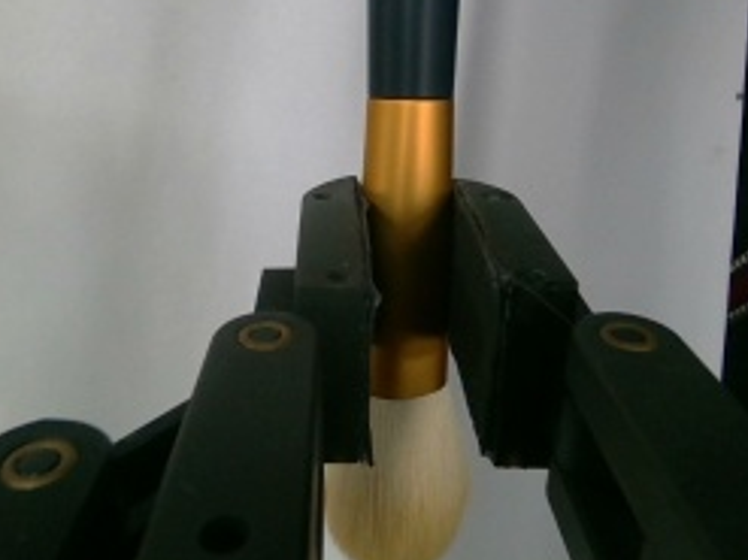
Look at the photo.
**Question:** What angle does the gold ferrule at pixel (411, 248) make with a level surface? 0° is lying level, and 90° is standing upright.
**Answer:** 18°

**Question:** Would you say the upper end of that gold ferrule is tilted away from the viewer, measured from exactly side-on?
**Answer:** No

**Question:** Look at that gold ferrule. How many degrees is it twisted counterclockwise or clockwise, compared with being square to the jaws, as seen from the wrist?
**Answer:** 2° CCW

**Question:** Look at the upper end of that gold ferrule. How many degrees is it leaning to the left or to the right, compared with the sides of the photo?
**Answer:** 1° left

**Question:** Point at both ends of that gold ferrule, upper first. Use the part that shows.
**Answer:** (409, 100) and (413, 398)

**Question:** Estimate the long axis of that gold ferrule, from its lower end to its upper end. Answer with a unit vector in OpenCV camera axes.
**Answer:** x=-0.03, y=-0.95, z=-0.33

